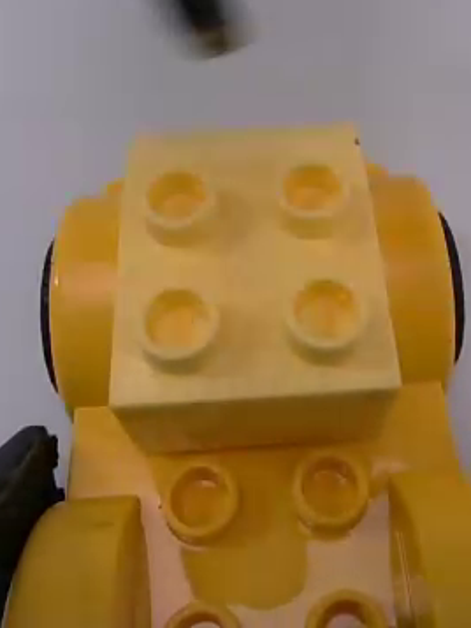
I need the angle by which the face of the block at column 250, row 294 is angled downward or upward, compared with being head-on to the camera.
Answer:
Upward by 20 deg
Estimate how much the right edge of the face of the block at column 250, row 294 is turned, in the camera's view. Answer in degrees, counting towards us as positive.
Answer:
3
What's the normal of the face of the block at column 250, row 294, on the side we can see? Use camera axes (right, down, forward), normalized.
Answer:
(-0.07, -0.32, -0.94)
